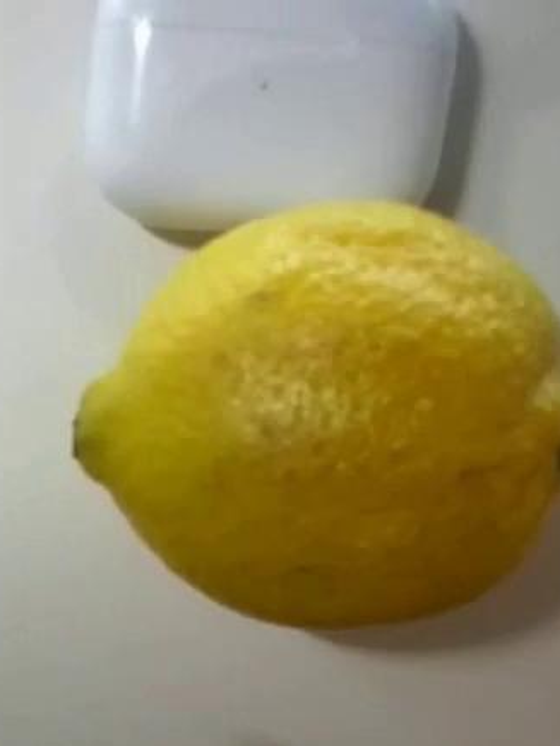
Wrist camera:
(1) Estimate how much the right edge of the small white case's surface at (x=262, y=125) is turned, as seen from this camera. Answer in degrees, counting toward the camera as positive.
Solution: 0
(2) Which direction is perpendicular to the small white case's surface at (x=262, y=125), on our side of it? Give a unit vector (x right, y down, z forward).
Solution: (0.02, 0.03, -1.00)
